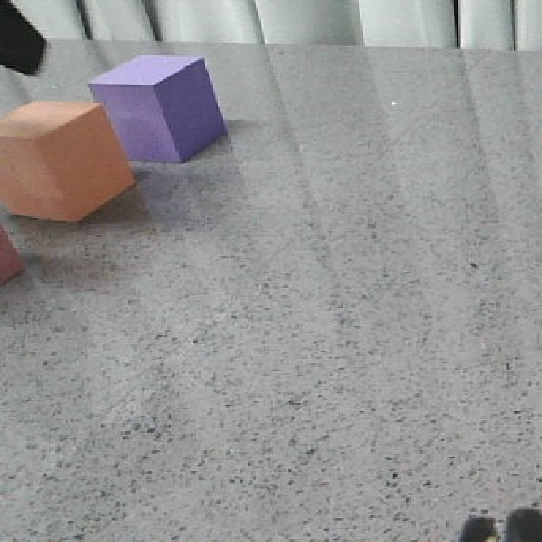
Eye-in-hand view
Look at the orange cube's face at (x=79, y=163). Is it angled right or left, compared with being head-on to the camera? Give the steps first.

Normal (right, down, forward): [0.78, 0.12, -0.61]
Result: right

